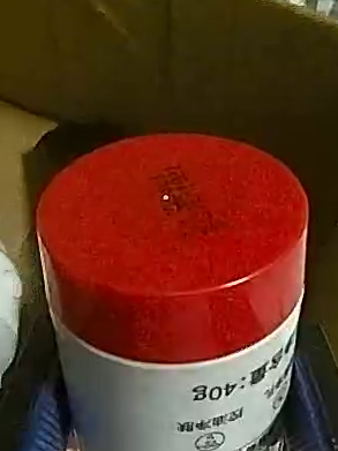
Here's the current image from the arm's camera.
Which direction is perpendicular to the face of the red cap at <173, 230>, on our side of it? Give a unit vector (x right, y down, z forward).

[-0.04, -0.72, -0.69]

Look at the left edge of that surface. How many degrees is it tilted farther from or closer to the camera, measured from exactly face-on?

3 degrees farther

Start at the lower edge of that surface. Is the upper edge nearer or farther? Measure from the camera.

farther

